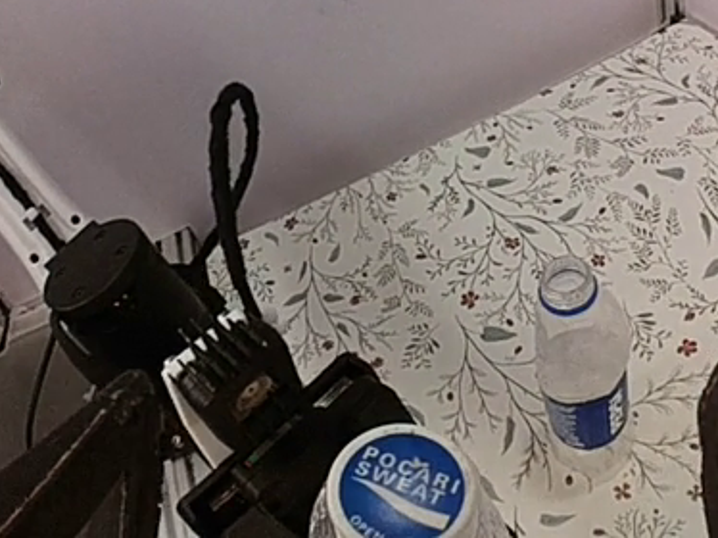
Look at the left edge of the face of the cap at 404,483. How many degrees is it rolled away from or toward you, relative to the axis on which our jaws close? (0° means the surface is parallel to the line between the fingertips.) 1° toward
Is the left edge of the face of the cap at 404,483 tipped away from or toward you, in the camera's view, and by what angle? 2° away
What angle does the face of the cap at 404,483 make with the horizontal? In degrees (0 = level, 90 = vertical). 21°
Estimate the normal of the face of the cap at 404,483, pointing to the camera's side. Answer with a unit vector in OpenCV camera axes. (-0.09, -0.40, -0.91)
